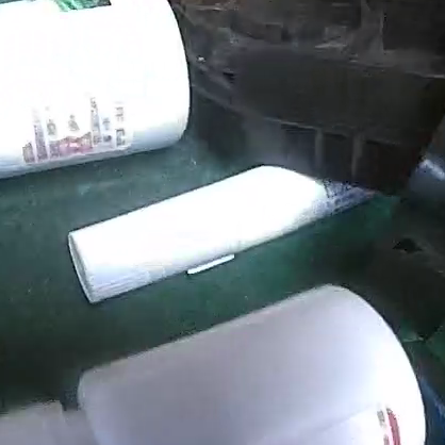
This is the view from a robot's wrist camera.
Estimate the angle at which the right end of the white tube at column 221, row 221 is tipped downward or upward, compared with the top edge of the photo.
upward by 18°
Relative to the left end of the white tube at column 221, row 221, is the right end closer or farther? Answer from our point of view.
farther
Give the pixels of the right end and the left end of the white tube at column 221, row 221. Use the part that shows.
column 367, row 171 and column 74, row 268
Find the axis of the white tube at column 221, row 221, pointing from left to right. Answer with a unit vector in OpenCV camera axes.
x=0.93, y=-0.30, z=0.22
